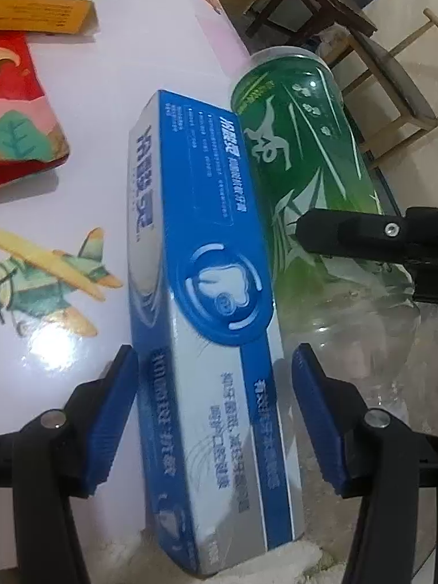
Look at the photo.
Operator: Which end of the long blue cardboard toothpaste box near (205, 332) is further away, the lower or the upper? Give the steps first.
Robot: Ends: upper (182, 88); lower (234, 571)
Axis, lower to upper (right, down, forward): (-0.11, -0.96, 0.27)
Result: Upper
